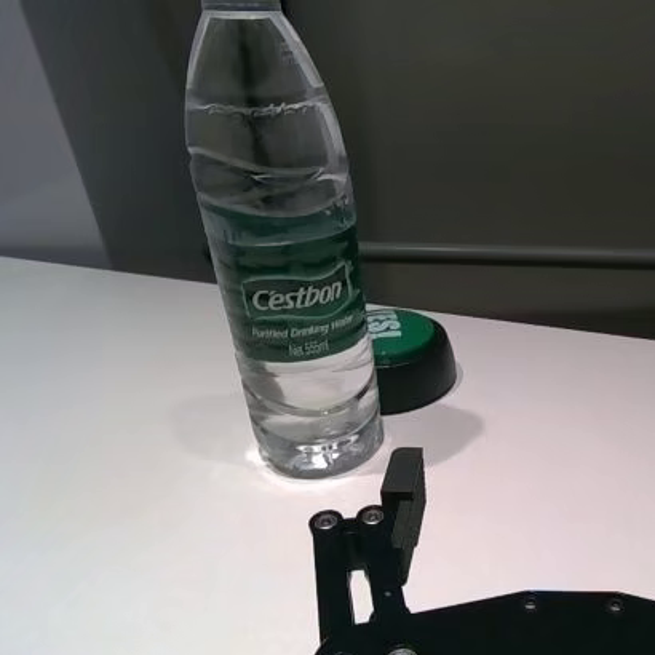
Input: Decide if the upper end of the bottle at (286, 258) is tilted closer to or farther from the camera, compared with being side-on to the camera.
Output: closer
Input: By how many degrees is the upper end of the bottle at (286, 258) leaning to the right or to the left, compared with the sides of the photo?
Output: 11° left
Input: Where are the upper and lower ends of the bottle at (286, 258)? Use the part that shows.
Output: (234, 0) and (330, 474)
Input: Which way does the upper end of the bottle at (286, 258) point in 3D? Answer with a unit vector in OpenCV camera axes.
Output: (-0.15, -0.91, -0.38)
